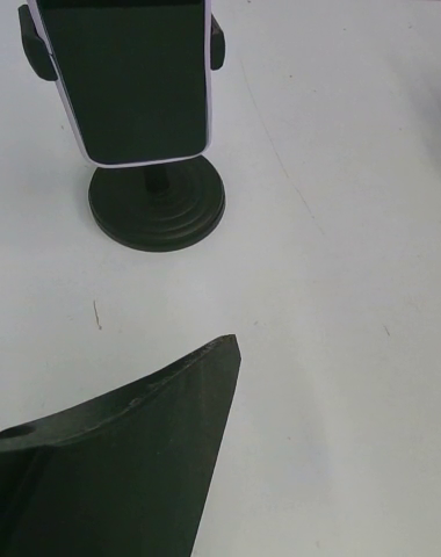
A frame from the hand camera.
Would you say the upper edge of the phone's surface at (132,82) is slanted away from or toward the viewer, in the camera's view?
Toward the viewer.
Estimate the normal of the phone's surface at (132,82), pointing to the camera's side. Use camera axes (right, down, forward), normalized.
x=0.23, y=0.85, z=-0.47
